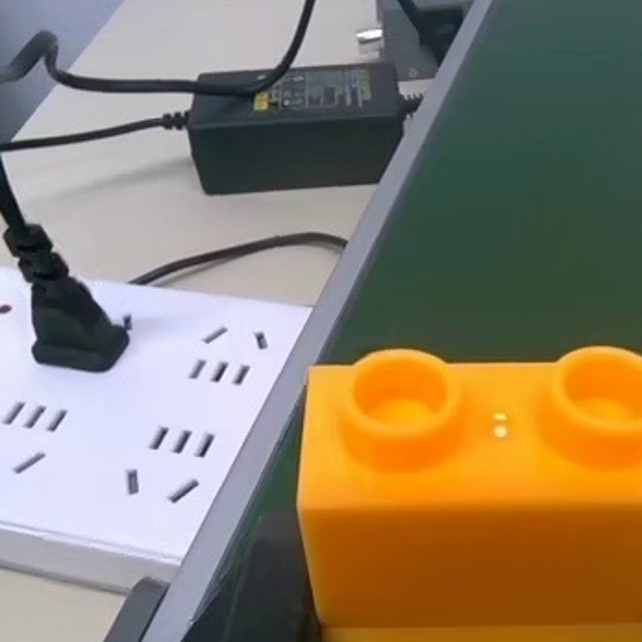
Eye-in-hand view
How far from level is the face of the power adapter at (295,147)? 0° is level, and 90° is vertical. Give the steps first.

Normal (right, down, forward): [-0.02, 0.61, -0.79]
Up: [-0.12, -0.75, -0.65]
Result: 87°.

